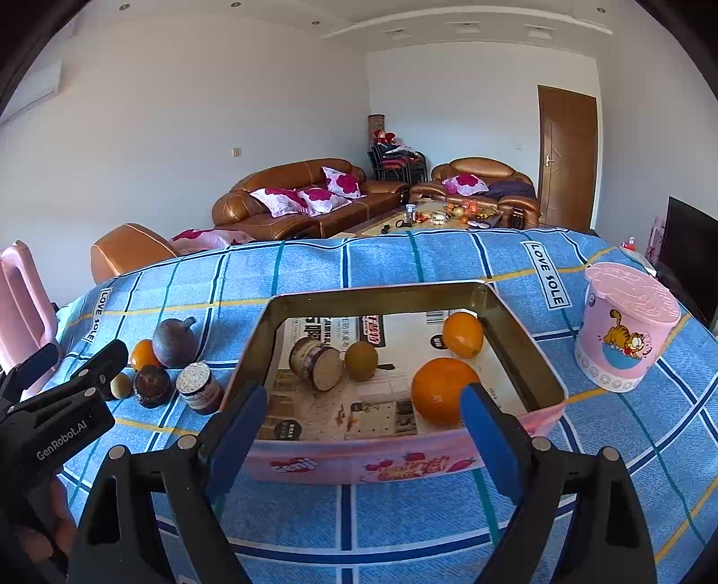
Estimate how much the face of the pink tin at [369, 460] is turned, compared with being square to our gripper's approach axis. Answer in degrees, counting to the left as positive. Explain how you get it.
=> Normal (right, down, forward): (0.01, 0.45, -0.89)
Fingers: (0.01, -0.20, 0.98)
Result: -1
